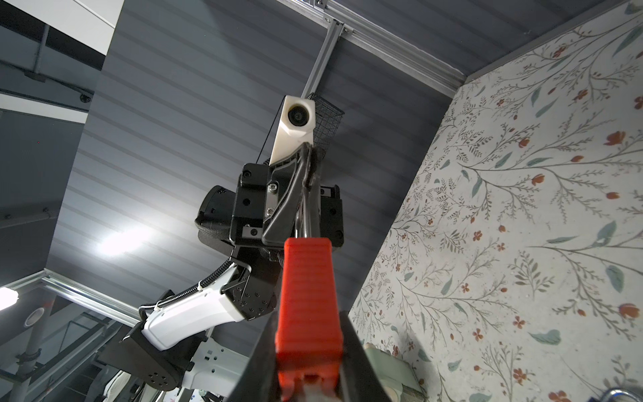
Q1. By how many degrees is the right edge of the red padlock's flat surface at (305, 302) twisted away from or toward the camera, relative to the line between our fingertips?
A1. away by 1 degree

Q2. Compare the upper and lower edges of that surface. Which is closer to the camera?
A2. lower

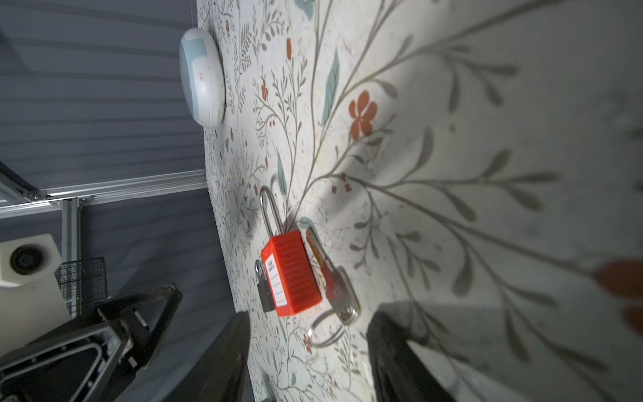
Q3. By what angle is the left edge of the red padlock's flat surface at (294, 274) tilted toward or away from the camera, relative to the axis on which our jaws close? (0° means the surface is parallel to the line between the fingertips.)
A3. toward by 14 degrees

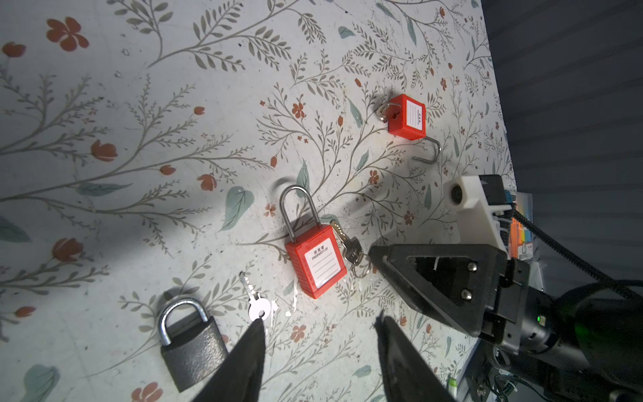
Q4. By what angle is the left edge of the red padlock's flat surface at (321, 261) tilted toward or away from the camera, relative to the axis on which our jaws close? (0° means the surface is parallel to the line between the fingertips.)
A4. toward by 33 degrees

